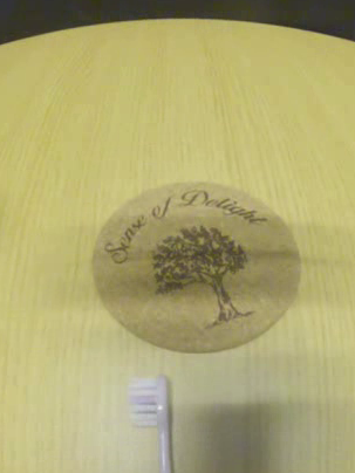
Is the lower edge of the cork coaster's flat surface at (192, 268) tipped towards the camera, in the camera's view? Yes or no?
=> yes
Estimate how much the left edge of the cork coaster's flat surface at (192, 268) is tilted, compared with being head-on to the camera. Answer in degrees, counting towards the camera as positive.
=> -1
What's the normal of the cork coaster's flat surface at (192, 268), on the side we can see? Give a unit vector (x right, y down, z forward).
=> (-0.05, -0.57, -0.82)
